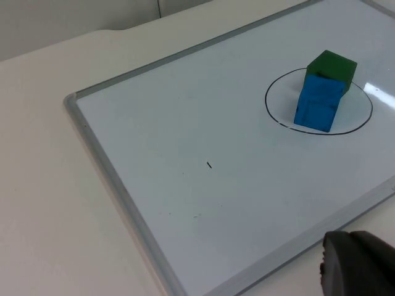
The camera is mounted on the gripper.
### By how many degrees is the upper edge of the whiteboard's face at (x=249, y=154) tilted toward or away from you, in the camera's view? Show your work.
Normal (right, down, forward): (-0.06, -0.66, -0.75)
Result: 40° away.

